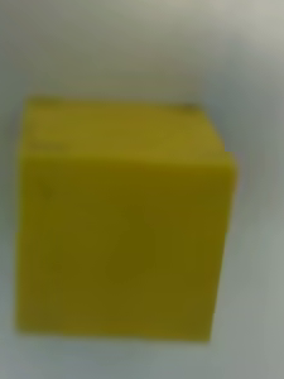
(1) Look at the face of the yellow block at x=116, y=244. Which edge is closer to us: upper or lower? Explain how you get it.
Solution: Normal (right, down, forward): [0.09, 0.42, -0.90]
Result: the upper edge
